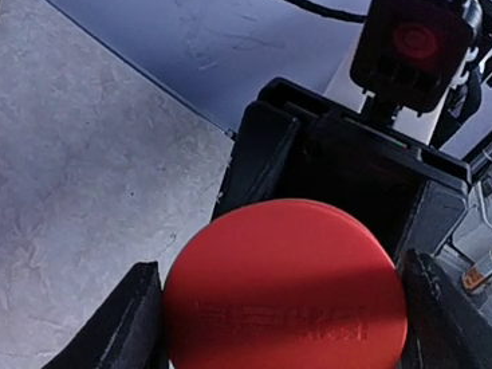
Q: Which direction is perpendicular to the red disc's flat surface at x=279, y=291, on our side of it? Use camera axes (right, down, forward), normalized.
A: [-0.13, -0.03, -0.99]
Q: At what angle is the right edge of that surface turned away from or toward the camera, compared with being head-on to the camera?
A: Toward by 4 deg
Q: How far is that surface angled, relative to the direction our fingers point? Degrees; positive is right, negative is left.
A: -5
